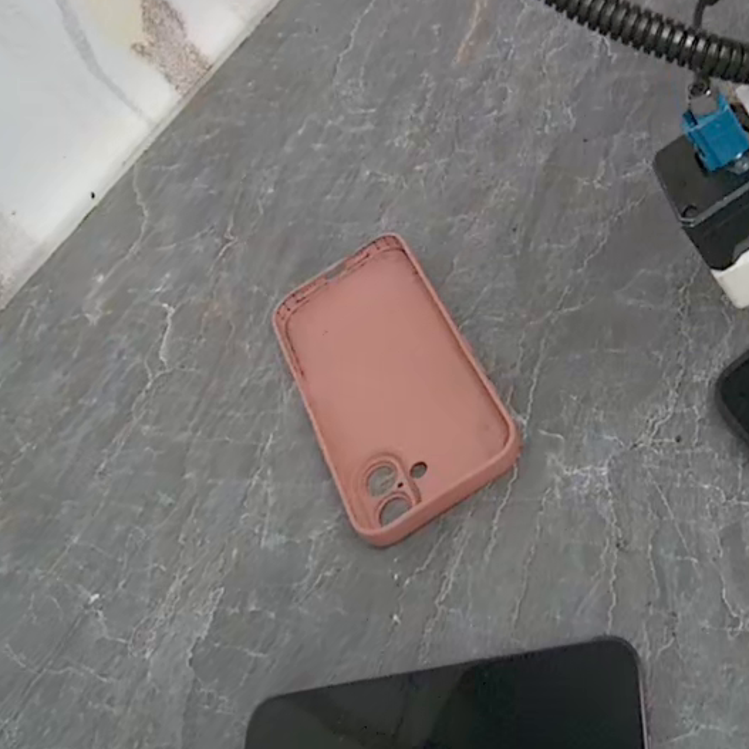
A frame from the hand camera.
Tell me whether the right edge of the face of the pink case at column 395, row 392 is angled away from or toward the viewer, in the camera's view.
Toward.
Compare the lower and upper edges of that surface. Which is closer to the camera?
Lower.
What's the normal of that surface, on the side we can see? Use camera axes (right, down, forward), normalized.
[-0.44, -0.54, -0.71]
